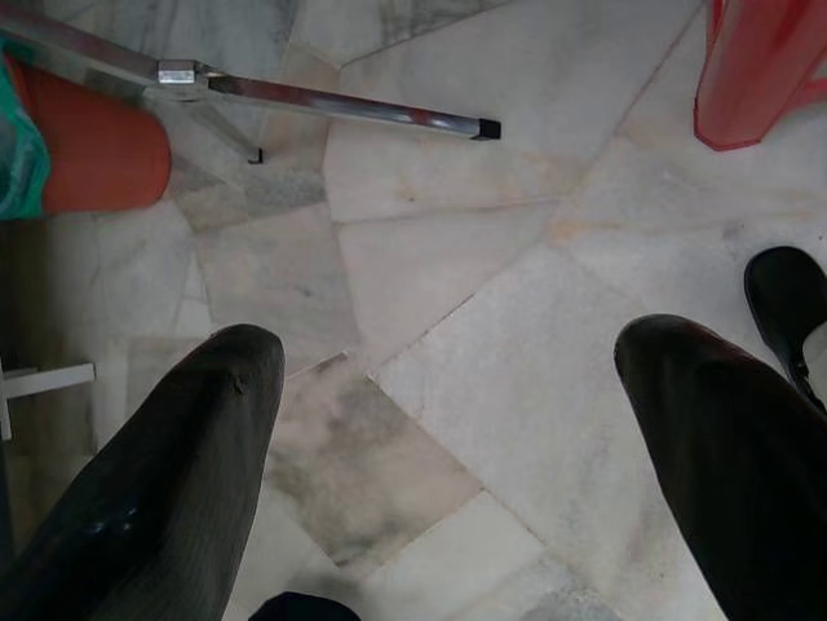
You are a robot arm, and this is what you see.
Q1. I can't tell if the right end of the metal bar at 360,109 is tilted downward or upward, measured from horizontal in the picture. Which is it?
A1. down

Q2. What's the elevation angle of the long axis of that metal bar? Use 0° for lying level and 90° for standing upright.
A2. 57°

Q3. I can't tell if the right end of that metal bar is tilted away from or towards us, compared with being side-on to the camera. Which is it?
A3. away

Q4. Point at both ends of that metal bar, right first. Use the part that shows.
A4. 501,131 and 208,86

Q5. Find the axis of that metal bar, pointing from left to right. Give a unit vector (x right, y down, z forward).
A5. [0.87, -0.05, 0.48]

